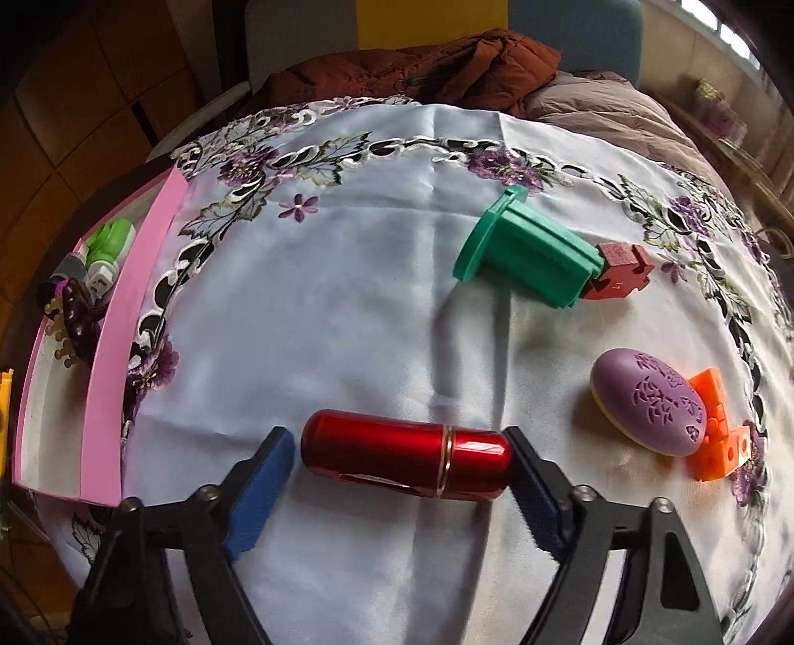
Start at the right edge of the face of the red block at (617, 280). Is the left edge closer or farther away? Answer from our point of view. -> Closer
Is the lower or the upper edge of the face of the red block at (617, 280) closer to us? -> Upper
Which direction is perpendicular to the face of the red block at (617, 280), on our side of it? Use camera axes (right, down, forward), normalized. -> (0.10, 0.84, -0.54)
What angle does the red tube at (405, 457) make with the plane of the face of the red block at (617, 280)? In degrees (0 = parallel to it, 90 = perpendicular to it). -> 15 degrees
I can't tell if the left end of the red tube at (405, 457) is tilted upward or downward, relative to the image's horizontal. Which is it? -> Up
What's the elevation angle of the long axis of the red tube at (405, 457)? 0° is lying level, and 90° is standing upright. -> 1 degree
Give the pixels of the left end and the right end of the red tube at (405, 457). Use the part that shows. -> (301, 436) and (510, 469)
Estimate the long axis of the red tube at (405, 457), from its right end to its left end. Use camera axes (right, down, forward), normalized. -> (-0.99, -0.13, 0.11)
